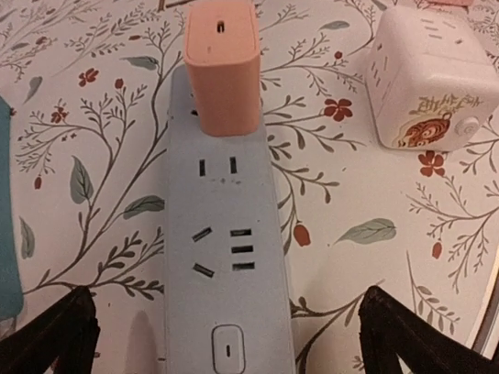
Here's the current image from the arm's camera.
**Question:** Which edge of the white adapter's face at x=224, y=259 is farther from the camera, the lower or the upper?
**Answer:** upper

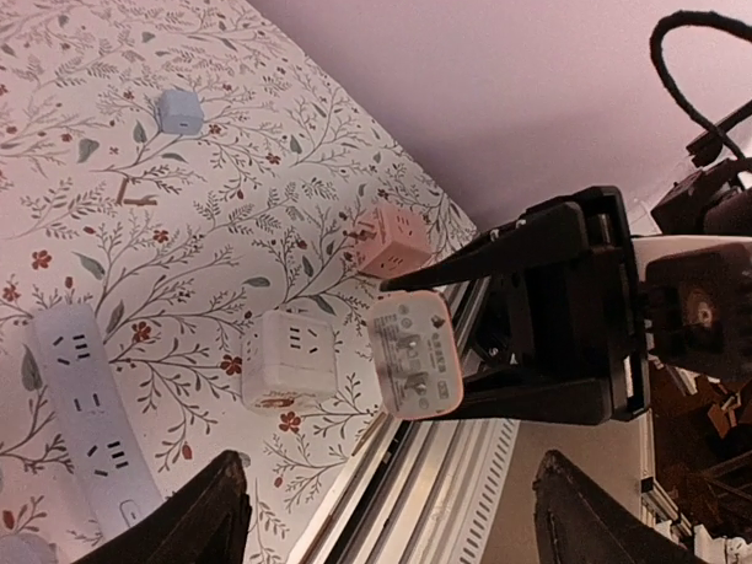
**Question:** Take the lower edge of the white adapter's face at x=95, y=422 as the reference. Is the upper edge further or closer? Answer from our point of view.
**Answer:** further

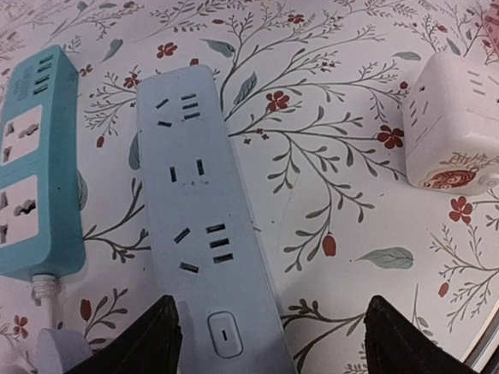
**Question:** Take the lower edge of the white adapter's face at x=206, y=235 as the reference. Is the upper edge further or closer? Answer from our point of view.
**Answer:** further

